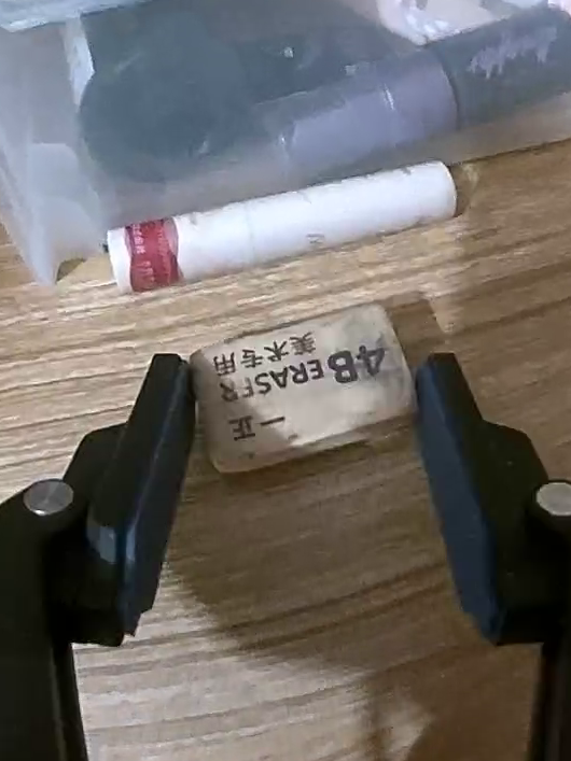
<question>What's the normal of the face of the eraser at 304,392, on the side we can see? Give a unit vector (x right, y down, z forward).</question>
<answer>[0.00, -0.37, -0.93]</answer>
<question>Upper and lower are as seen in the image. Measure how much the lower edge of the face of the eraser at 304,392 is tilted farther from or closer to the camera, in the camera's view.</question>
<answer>closer to the camera by 20°</answer>
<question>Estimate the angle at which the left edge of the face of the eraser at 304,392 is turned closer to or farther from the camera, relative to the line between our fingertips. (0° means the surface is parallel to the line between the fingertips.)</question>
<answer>closer to the camera by 1°</answer>
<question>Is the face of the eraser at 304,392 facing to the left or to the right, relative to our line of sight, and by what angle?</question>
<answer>to the right by 1°</answer>
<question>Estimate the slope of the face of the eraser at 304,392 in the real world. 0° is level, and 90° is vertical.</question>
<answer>2°</answer>
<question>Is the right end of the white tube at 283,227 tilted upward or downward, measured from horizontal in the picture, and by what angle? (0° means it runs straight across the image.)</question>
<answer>upward by 14°</answer>
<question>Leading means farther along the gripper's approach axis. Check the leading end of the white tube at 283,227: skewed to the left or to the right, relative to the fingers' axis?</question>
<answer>to the right</answer>
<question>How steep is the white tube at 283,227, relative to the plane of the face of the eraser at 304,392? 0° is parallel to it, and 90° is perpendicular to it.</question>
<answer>0°</answer>
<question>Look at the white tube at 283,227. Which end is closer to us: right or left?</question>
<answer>the left end</answer>
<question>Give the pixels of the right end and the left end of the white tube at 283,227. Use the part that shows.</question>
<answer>454,184 and 112,269</answer>
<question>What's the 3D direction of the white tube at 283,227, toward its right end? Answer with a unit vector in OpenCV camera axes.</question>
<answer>[0.95, -0.28, 0.11]</answer>
